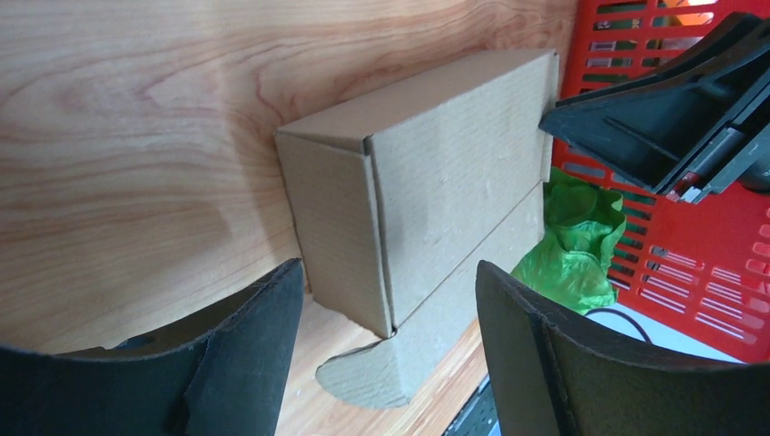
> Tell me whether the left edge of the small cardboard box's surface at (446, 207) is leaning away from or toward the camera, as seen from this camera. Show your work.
Normal (right, down, forward): (0.76, 0.21, -0.61)
Result: Toward
